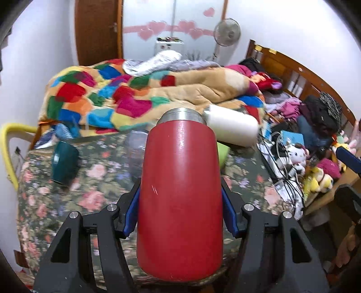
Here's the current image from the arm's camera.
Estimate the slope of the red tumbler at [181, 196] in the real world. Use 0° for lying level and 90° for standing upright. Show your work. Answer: Ends: upper [183, 108]; lower [178, 282]
Axis, lower to upper (right, down, forward): (0.03, -0.90, 0.44)
Up: (0.09, -0.61, -0.79)
Result: 12°.
